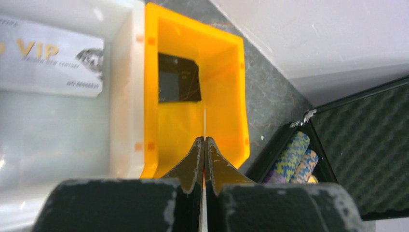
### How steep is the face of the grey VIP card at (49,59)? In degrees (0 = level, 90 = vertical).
4 degrees.

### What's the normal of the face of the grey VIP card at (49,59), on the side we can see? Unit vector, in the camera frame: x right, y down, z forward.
[0.56, -0.04, -0.83]

